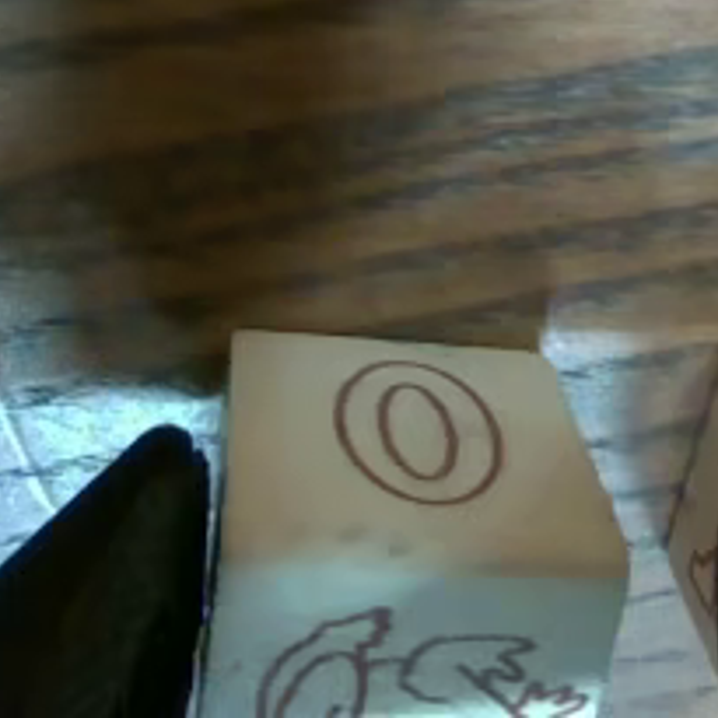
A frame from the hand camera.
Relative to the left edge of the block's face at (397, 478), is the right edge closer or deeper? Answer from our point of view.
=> Deeper
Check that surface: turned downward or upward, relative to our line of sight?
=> Upward
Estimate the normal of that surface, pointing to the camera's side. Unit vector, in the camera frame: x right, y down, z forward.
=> x=0.12, y=-0.86, z=-0.50
